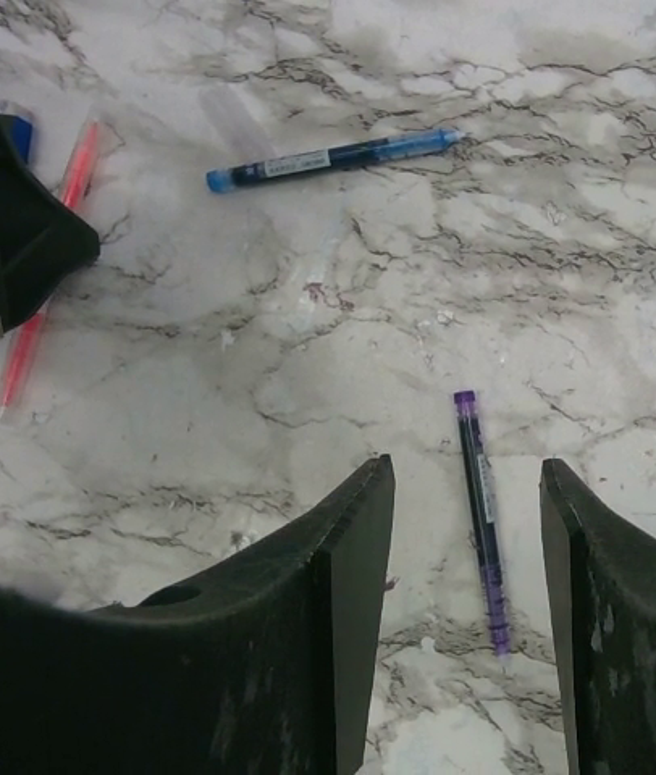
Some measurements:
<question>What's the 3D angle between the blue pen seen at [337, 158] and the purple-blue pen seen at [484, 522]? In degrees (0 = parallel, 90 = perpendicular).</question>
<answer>88 deg</answer>
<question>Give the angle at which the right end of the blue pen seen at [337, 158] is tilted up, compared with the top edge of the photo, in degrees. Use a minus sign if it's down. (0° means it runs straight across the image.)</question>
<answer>10</answer>
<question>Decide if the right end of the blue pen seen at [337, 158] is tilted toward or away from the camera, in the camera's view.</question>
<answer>Toward</answer>
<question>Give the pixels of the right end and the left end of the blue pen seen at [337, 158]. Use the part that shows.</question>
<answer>[461, 136] and [207, 182]</answer>
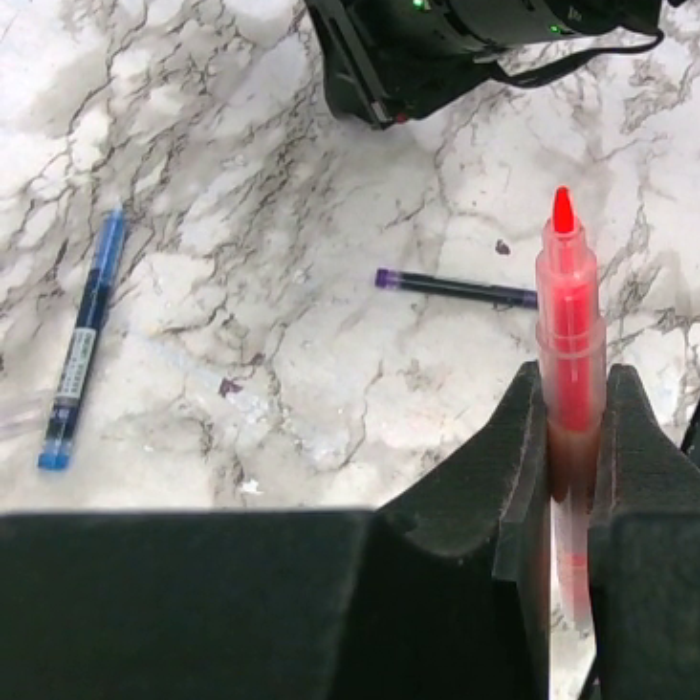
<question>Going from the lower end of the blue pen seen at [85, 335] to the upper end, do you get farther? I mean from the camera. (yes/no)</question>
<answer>Yes</answer>
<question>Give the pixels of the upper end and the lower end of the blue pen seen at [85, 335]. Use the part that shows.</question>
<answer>[120, 209] and [49, 469]</answer>
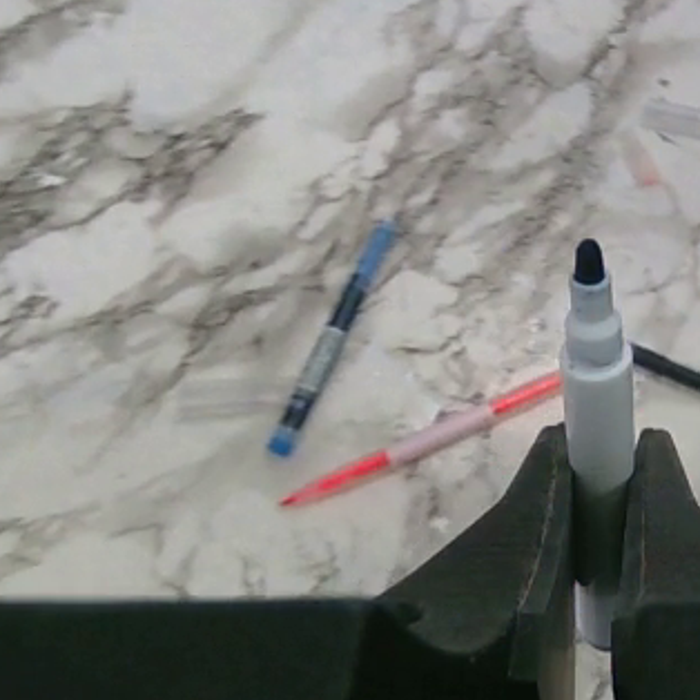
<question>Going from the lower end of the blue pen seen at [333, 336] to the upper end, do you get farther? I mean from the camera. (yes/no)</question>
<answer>Yes</answer>
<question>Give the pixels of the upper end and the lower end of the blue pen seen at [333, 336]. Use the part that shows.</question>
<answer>[389, 223] and [276, 454]</answer>
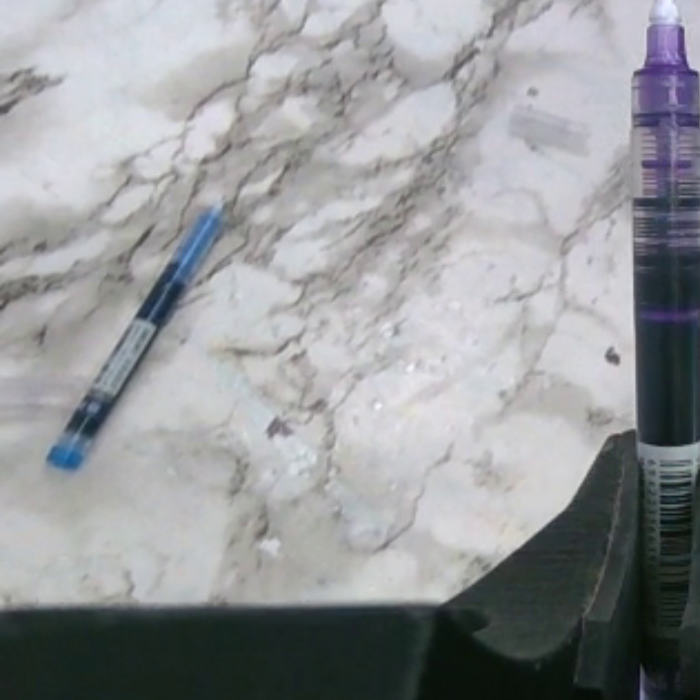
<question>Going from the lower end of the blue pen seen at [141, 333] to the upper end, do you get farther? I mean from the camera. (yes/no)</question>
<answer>Yes</answer>
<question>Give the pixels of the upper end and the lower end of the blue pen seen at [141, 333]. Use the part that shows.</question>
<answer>[218, 209] and [57, 467]</answer>
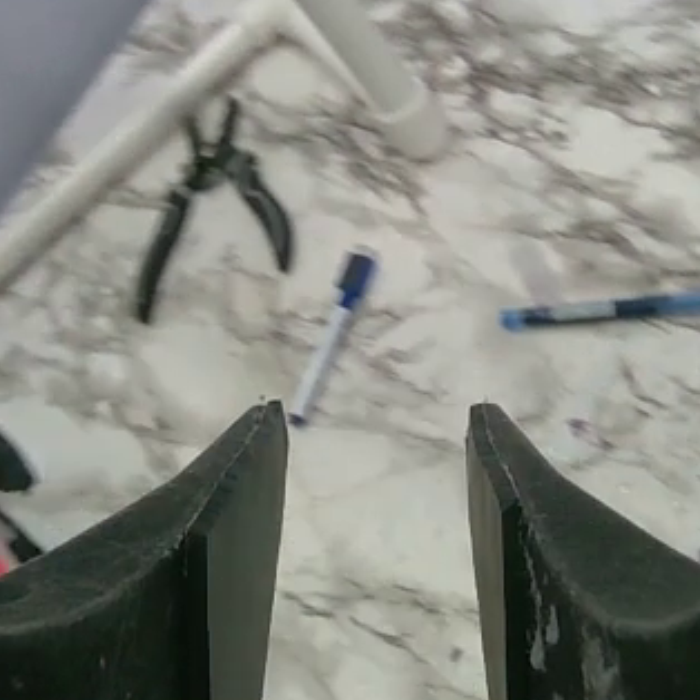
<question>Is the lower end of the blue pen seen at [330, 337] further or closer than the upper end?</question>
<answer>Closer</answer>
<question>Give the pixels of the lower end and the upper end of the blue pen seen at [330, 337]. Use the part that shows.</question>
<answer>[293, 424] and [367, 252]</answer>
